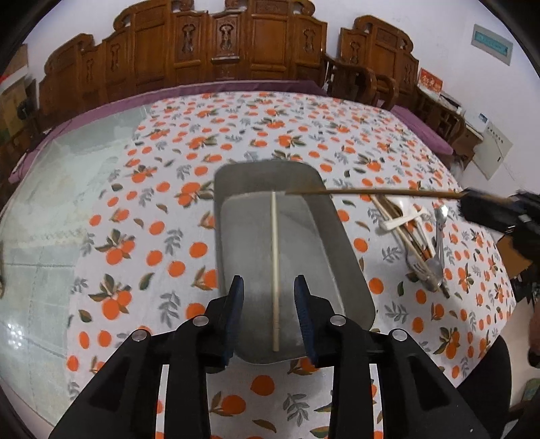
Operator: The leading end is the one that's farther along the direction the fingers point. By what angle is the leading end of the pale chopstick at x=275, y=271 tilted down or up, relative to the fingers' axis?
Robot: Up by 40 degrees.
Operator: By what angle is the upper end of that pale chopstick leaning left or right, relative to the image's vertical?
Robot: Left by 1 degree.
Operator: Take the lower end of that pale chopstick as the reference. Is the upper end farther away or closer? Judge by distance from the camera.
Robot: Farther away.
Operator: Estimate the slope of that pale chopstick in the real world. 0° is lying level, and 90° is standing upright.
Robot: 1 degree.
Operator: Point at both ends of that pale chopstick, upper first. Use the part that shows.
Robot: x=273, y=191 and x=276, y=351
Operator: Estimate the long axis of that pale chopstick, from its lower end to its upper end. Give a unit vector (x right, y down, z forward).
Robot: [0.00, -0.80, 0.60]
